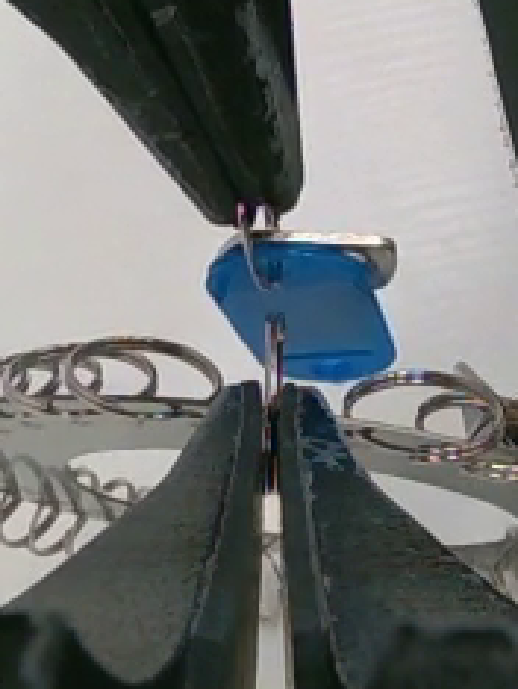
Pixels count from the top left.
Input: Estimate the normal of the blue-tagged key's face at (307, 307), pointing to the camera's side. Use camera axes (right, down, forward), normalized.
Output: x=0.06, y=0.87, z=-0.48
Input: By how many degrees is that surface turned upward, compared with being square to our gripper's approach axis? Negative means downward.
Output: -7
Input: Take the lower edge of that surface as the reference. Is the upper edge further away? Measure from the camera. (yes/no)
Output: no
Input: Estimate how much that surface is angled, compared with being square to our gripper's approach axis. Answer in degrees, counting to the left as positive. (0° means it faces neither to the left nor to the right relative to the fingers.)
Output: -4
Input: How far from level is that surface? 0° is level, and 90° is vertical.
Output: 81 degrees
